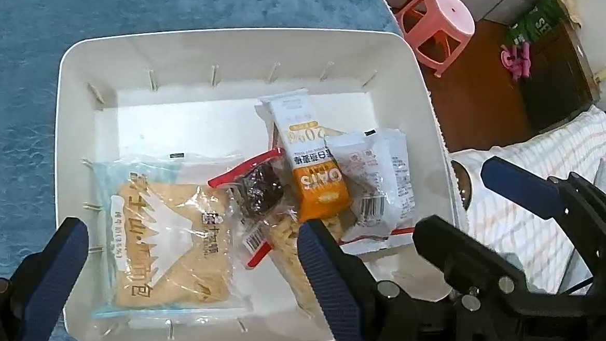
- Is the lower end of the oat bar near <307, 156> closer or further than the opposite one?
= closer
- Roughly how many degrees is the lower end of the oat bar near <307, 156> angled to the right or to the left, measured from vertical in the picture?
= 20° to the right
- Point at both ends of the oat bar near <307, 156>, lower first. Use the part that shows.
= <329, 222> and <282, 91>
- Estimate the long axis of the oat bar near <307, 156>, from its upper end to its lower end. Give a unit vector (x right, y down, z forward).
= (0.33, 0.91, -0.26)
